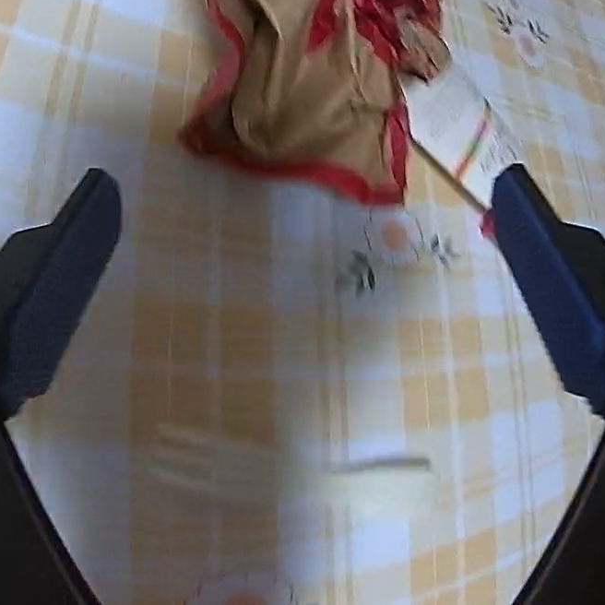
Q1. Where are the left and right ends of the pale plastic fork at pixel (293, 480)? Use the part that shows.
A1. (150, 456) and (438, 485)

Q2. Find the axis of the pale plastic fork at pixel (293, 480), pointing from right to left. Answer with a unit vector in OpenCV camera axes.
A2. x=-0.84, y=-0.26, z=-0.49

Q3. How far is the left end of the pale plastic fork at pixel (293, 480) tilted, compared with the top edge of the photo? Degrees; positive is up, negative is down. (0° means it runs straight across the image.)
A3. 6

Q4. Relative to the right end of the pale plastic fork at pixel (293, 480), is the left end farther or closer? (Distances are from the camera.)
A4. closer

